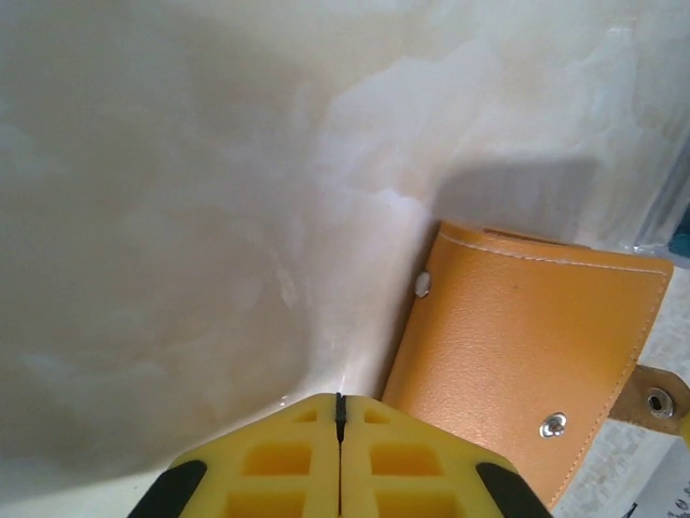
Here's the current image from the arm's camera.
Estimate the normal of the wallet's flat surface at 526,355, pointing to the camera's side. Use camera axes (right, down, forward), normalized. x=0.33, y=0.36, z=-0.87
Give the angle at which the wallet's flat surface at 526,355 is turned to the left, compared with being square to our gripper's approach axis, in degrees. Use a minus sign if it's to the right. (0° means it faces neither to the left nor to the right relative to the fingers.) -19
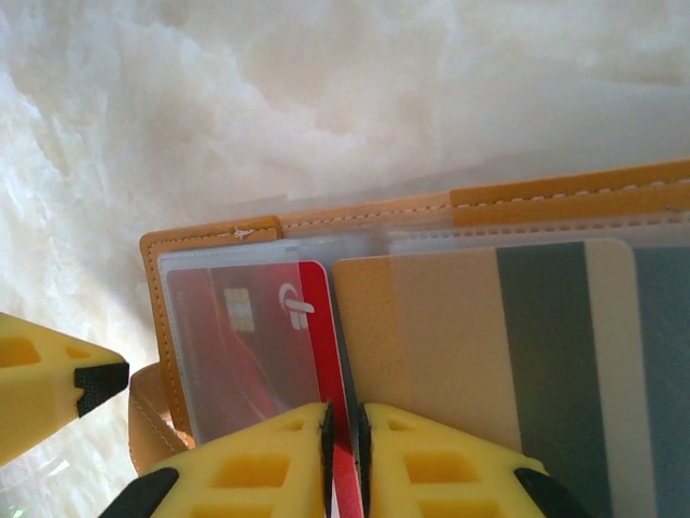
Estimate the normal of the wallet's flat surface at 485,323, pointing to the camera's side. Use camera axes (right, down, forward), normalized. x=-0.57, y=0.18, z=-0.80
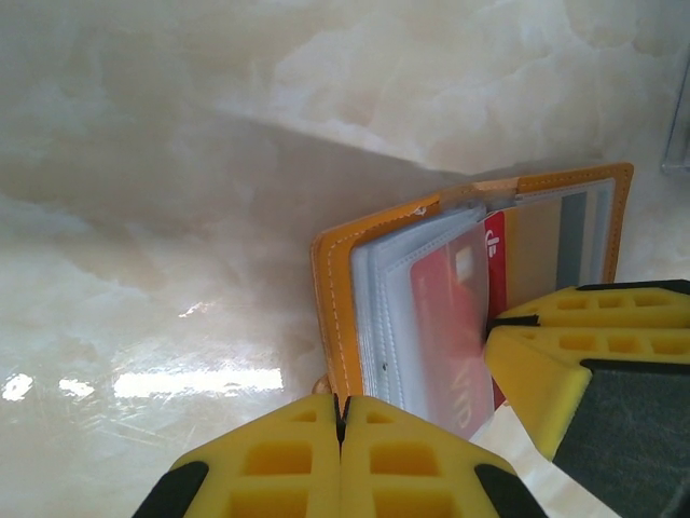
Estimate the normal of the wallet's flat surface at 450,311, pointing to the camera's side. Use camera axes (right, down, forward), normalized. x=0.60, y=0.16, z=-0.78
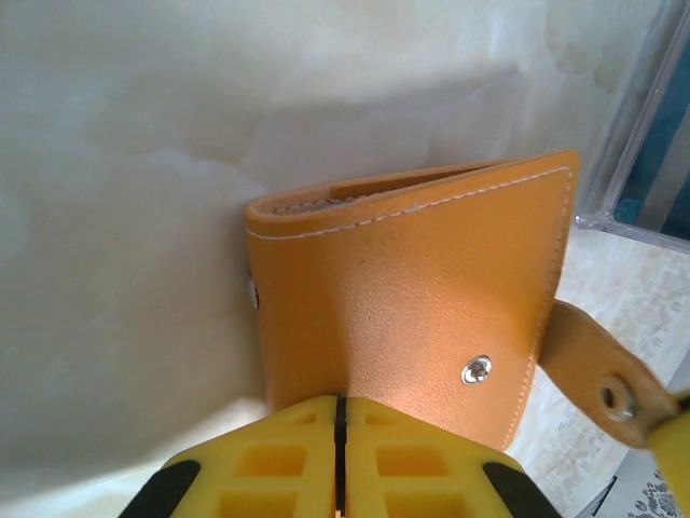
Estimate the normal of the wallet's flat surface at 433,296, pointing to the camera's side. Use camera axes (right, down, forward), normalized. x=0.47, y=0.40, z=-0.79
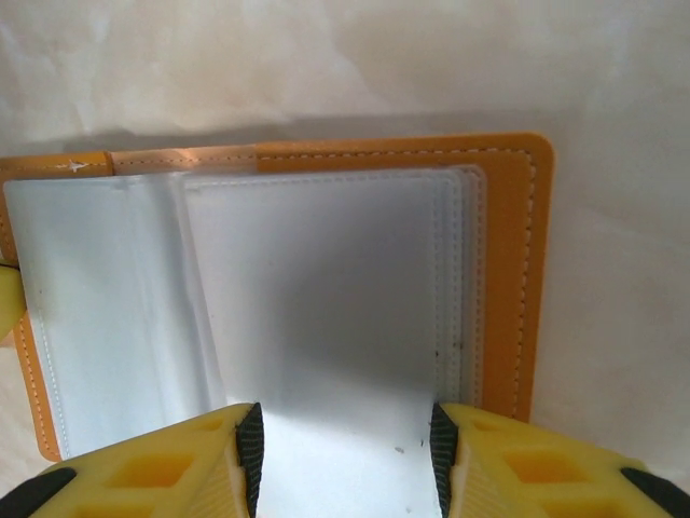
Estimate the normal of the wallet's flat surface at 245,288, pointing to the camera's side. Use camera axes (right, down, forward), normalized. x=-0.32, y=0.25, z=-0.91
